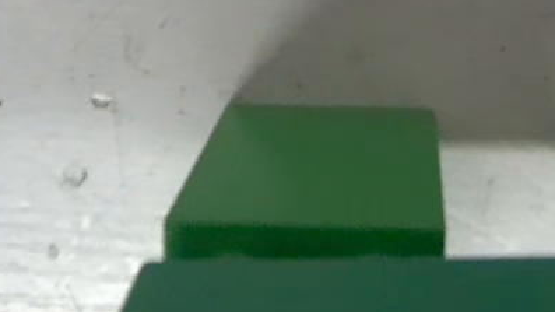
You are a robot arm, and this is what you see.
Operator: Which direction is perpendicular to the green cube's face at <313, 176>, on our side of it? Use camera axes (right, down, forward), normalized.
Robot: [0.01, -0.92, -0.40]
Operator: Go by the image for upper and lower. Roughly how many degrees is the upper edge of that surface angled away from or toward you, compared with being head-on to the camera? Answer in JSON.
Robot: {"direction": "away", "degrees": 65}
